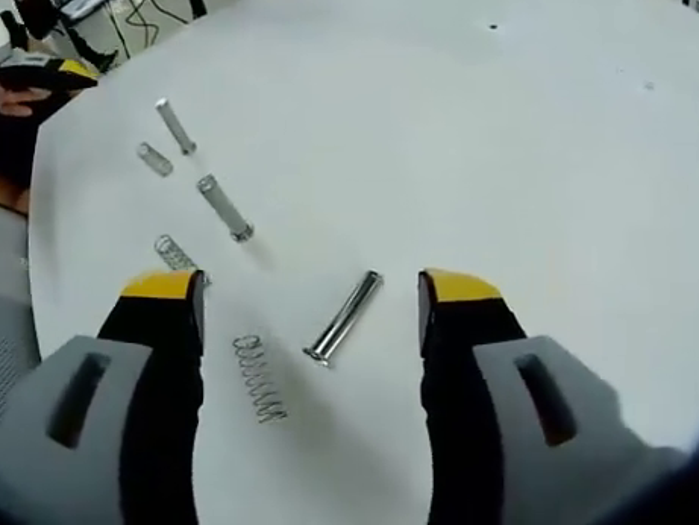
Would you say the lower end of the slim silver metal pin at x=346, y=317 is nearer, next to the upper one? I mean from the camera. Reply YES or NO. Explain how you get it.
Ends: lower x=314, y=359; upper x=375, y=272
Axis, upper to lower (right, down, forward): [-0.53, 0.79, -0.31]
Result: YES
